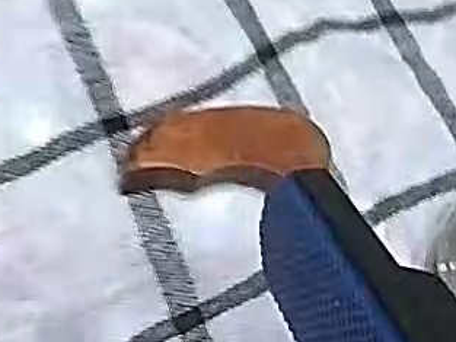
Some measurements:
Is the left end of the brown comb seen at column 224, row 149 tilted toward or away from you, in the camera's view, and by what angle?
19 degrees toward.
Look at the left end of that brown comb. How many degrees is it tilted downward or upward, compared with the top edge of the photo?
6 degrees down.
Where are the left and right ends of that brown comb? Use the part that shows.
column 119, row 158 and column 329, row 137
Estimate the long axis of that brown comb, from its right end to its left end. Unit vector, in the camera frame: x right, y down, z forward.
(-0.94, 0.08, -0.33)
